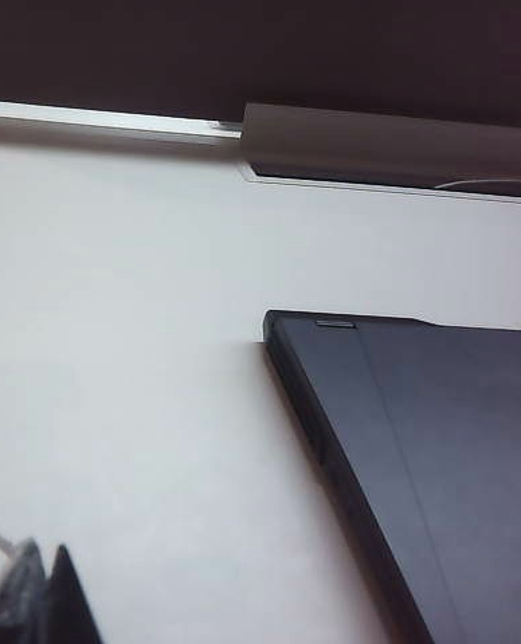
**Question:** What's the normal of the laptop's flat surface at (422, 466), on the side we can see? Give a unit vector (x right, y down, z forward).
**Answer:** (0.23, -0.82, -0.53)

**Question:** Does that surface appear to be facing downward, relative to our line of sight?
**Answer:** nope

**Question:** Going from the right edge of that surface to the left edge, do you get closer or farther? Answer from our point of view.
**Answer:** closer

